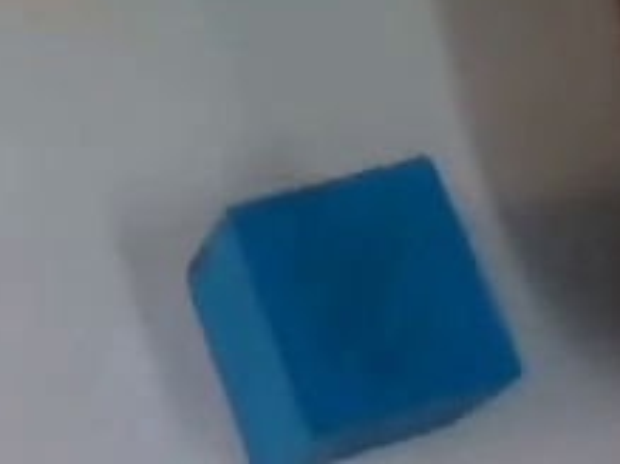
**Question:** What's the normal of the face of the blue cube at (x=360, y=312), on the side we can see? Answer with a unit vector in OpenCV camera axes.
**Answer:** [0.23, -0.30, -0.93]

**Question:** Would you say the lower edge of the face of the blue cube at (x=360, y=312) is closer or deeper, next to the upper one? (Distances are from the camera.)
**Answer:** Closer.

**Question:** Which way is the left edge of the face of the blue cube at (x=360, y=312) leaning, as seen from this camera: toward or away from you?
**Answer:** Toward.

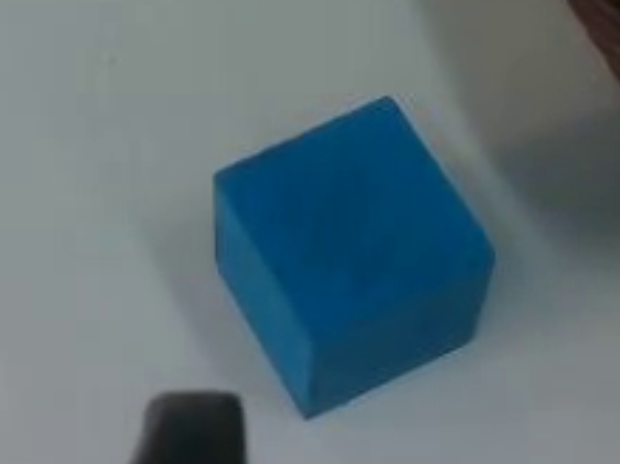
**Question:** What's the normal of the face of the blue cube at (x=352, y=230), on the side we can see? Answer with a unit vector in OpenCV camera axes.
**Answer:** [0.03, -0.44, -0.90]

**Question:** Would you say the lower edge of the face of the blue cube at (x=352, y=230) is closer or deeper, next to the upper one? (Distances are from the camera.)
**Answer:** Closer.

